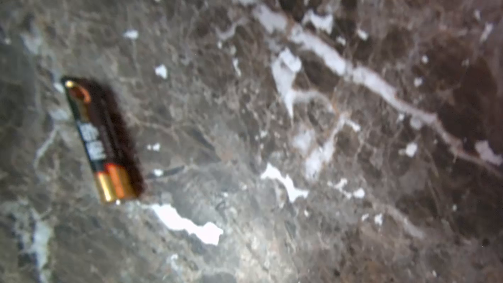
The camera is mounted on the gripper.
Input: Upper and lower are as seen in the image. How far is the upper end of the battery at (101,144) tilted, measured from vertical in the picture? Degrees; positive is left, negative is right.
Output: 17
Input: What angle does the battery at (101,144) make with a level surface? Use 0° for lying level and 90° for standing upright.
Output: 1°.
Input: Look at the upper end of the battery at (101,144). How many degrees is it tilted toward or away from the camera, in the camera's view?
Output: 17° away from the camera.
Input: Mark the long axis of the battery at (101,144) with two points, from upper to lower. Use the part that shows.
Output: (80,78) and (118,201)
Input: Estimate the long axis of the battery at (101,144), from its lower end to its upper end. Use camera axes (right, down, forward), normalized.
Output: x=-0.20, y=-0.95, z=0.25
